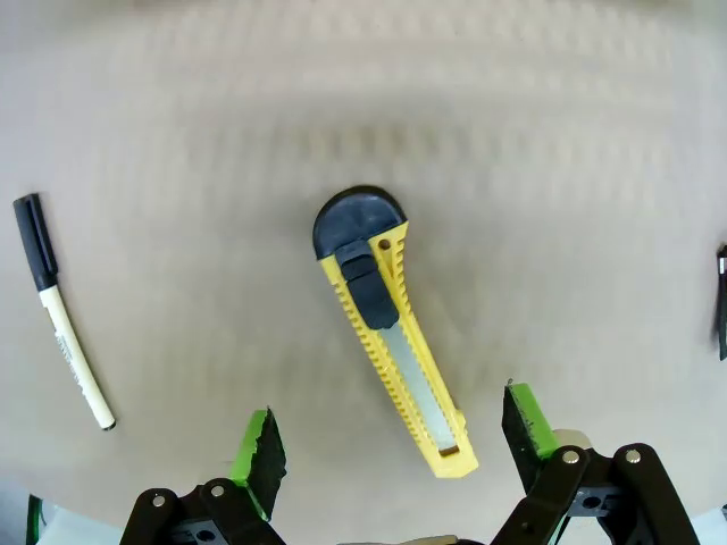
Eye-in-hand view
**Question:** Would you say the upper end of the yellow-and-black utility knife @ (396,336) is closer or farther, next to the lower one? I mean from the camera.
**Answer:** closer

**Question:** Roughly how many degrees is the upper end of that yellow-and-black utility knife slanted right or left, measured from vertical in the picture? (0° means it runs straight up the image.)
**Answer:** 23° left

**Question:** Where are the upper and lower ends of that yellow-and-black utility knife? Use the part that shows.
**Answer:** (335,194) and (456,478)

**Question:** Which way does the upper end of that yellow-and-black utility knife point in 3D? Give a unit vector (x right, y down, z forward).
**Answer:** (-0.38, -0.88, -0.30)

